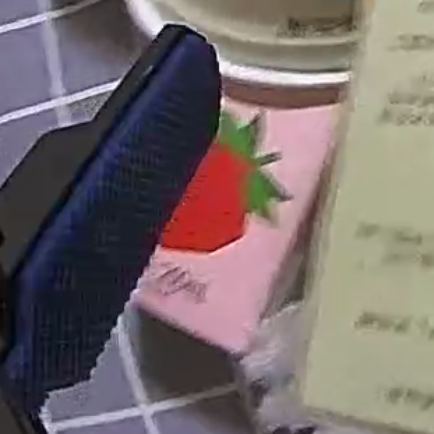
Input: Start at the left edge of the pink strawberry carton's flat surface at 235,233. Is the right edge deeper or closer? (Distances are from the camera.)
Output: closer
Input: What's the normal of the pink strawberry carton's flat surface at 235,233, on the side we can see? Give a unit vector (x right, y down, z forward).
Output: [-0.32, -0.20, -0.92]
